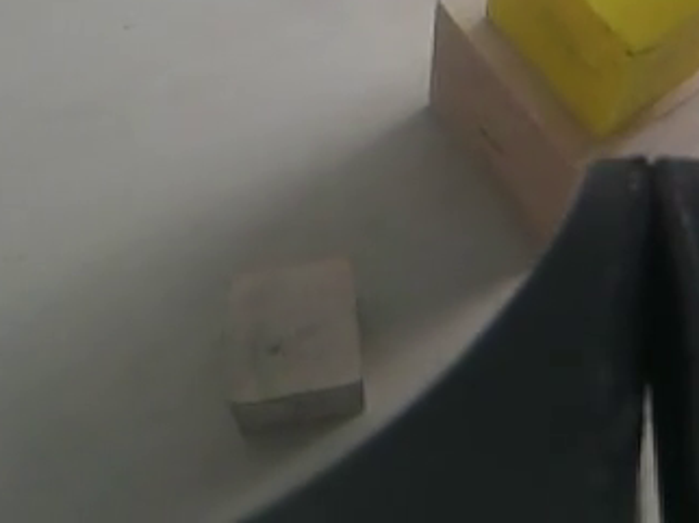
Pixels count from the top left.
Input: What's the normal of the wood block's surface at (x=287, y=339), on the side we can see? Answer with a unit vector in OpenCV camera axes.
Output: (-0.05, -0.32, -0.95)
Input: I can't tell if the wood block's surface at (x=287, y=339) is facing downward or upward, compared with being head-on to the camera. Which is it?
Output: up
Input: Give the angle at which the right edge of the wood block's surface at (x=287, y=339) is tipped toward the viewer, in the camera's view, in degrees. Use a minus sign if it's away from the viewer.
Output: 6
